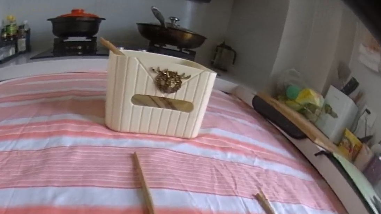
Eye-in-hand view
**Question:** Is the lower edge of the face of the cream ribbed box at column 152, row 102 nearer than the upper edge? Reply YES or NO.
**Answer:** NO

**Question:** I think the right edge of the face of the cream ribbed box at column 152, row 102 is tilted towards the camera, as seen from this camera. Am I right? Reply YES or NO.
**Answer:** NO

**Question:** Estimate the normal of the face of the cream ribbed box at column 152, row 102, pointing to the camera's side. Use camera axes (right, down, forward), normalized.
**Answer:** x=0.31, y=0.36, z=-0.88

